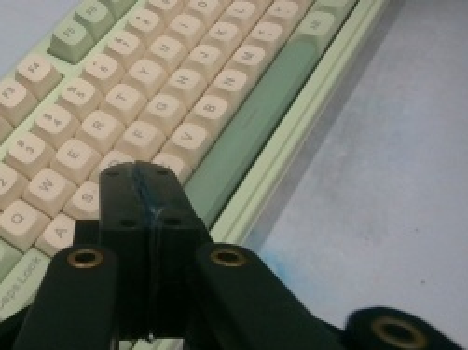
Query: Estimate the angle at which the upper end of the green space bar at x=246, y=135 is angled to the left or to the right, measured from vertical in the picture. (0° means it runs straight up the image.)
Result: to the right by 34 degrees
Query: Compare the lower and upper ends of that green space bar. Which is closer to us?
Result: the lower end
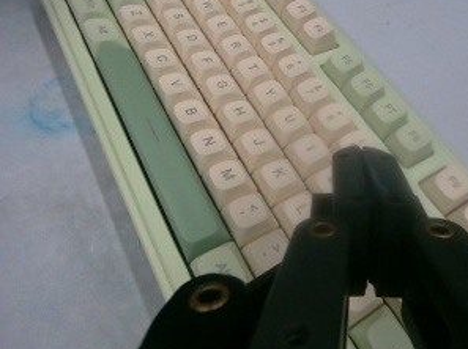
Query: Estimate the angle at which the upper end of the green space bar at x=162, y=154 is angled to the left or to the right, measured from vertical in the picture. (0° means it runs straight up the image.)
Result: to the left by 26 degrees
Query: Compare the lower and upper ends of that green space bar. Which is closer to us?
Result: the lower end
